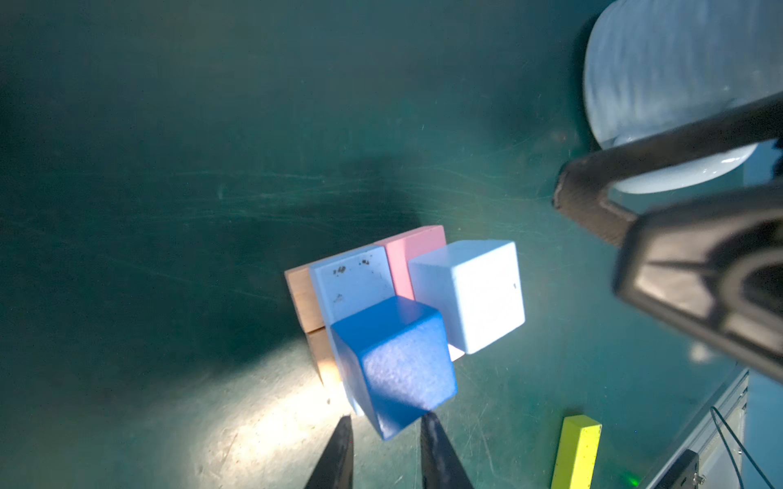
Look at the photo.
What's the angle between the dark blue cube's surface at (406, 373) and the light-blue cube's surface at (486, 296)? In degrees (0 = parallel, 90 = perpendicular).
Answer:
4°
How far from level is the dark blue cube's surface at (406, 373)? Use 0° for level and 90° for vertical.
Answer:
4°
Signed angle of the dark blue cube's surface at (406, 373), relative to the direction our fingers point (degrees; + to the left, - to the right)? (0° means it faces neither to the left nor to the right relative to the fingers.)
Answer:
-26
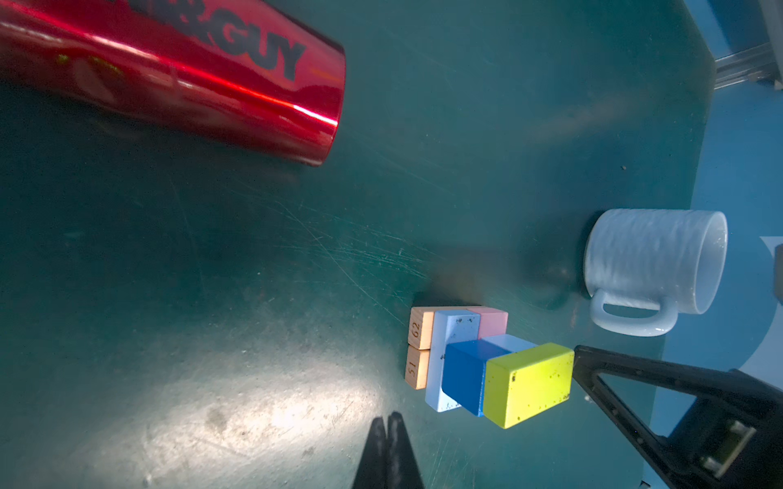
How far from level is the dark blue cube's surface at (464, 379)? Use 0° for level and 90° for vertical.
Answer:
88°
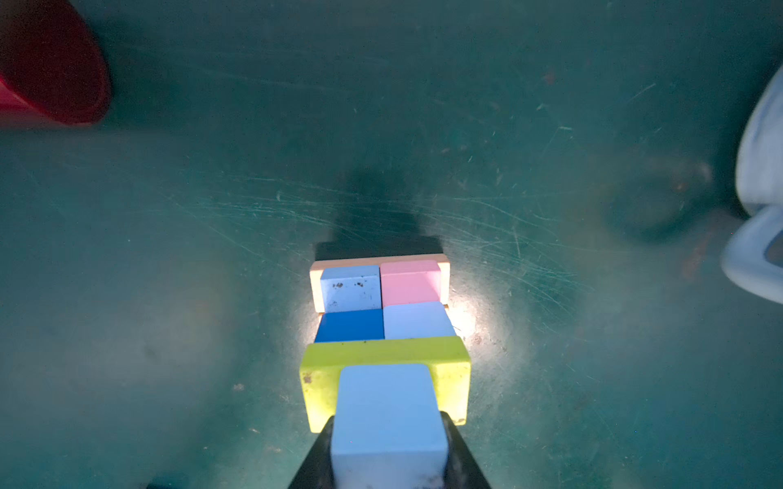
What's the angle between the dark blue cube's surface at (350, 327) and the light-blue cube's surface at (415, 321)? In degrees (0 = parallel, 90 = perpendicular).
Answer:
3°
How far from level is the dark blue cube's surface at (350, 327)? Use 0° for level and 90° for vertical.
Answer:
89°
